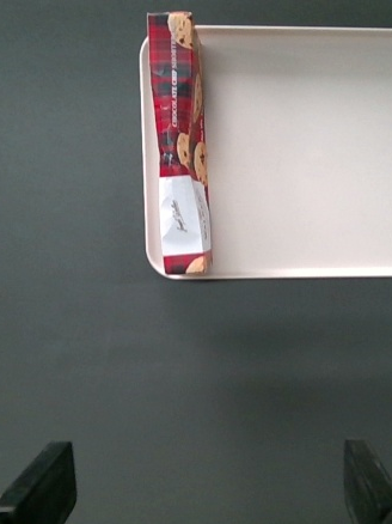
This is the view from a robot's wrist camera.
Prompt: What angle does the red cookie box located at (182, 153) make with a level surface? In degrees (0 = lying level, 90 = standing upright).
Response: 1°

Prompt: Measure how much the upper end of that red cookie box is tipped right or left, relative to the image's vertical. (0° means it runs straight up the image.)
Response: 4° left

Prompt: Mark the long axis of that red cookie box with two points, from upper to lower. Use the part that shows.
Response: (172, 12) and (190, 274)

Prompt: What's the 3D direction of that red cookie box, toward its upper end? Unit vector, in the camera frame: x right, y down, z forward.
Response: x=-0.06, y=-1.00, z=-0.06

